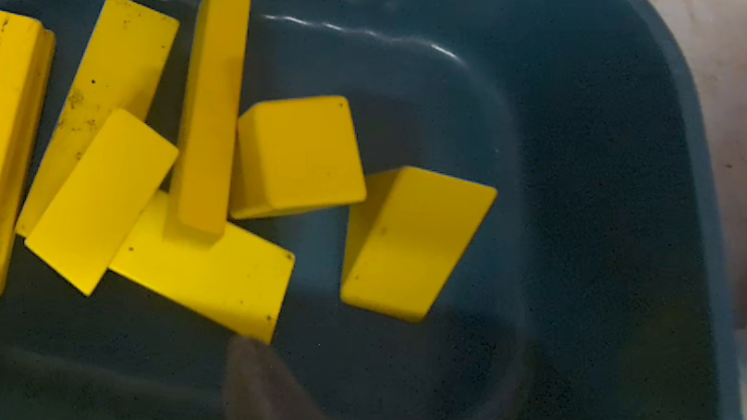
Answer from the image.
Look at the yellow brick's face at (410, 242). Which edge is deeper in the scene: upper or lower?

Lower

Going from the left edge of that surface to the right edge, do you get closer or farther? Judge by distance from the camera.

Farther

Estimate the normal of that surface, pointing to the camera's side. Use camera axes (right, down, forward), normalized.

(0.19, 0.62, -0.76)

